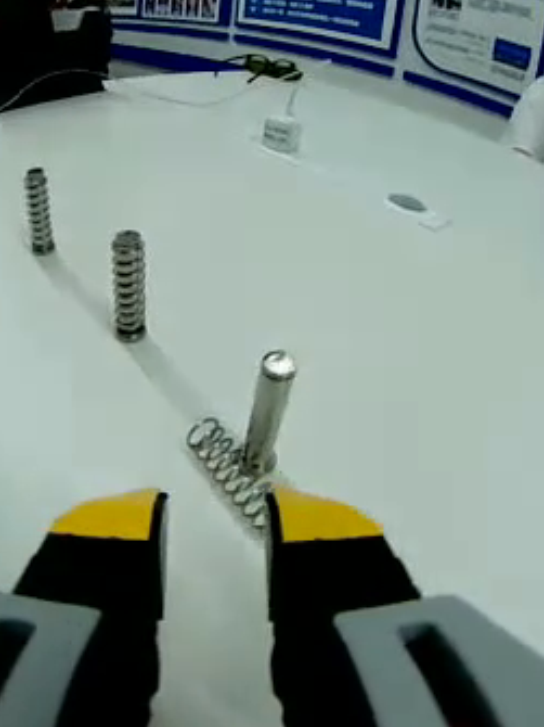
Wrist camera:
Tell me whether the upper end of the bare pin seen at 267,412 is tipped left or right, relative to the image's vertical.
Right
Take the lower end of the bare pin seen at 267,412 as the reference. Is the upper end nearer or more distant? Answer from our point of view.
Nearer
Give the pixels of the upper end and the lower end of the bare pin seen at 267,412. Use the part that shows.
281,350 and 252,474
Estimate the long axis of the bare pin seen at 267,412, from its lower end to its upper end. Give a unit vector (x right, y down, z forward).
x=0.15, y=-0.71, z=-0.68
